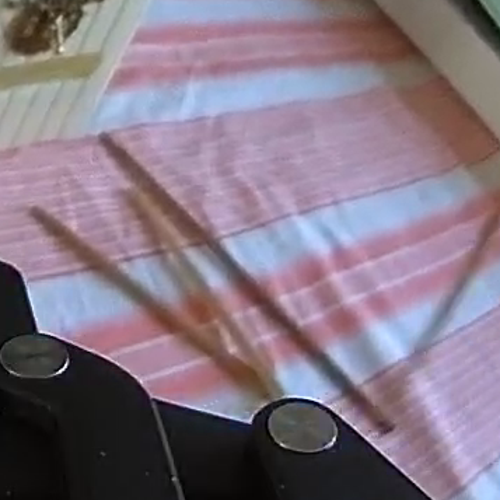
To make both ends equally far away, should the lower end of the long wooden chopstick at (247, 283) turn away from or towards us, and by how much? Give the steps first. Ends: lower (389, 431); upper (102, 134)
Axis, upper to lower (right, down, forward): (0.71, 0.70, -0.06)
Result: turn it 2° away from us
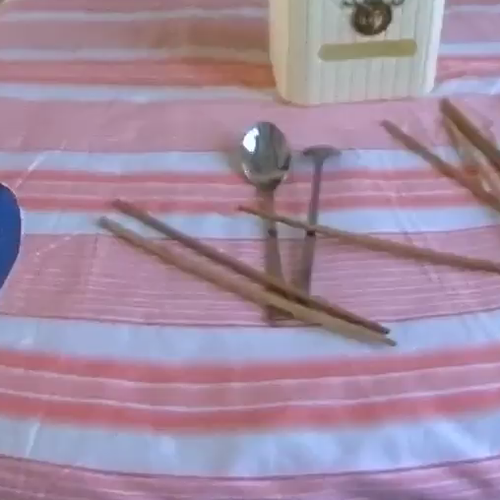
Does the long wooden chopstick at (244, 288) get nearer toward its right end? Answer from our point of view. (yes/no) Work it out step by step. Ends: right (395, 343); left (97, 222)
Axis, left to right (right, down, forward): (0.87, 0.34, -0.37)
Result: yes
